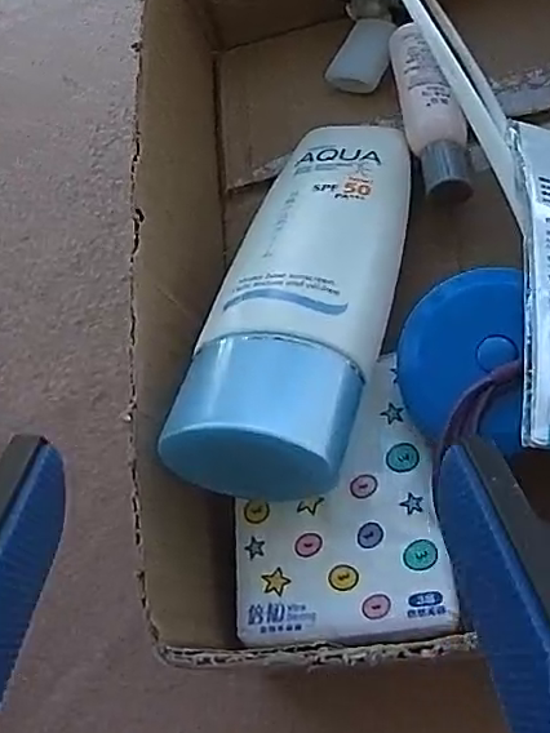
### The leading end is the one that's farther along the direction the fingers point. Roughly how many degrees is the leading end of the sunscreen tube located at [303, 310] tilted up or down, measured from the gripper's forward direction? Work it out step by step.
Ends: upper [364, 118]; lower [239, 501]
Axis, lower to upper (right, down, forward): [0.25, -0.74, 0.63]
Fingers: [-0.03, -0.40, 0.92]
Result: up by 27 deg

